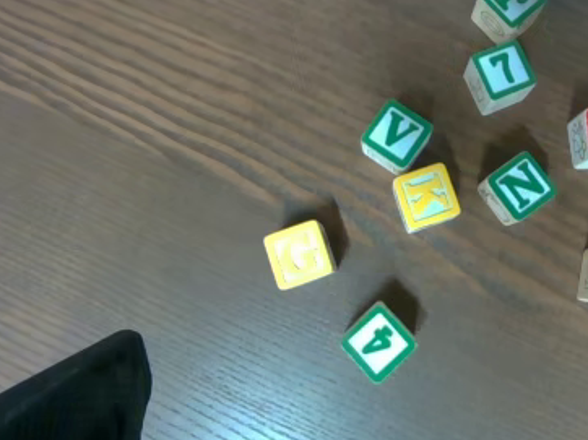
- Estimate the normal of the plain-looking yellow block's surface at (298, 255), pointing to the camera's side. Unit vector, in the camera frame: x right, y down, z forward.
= [-0.16, -0.08, -0.98]
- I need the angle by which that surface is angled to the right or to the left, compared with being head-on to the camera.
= 9° left
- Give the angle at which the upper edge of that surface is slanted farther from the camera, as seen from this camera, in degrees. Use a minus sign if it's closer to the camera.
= 1
